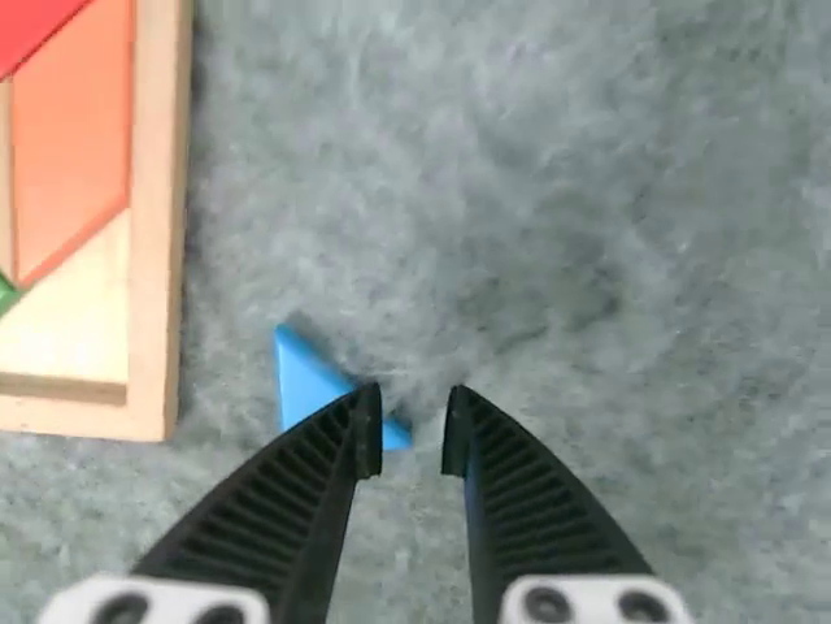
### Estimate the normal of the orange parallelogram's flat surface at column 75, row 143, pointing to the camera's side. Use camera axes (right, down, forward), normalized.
[0.04, 0.22, -0.98]

